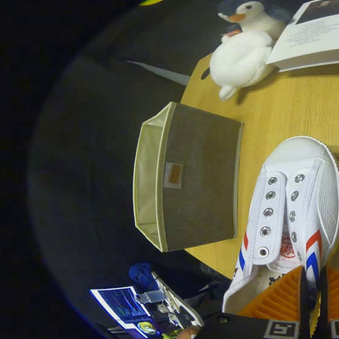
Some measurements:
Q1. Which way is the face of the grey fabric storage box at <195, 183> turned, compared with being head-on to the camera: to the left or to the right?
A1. Right

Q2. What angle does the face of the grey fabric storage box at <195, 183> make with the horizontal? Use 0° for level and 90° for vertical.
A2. 85 deg

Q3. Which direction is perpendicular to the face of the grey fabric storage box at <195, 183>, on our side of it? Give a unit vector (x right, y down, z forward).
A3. x=0.42, y=-0.03, z=-0.91

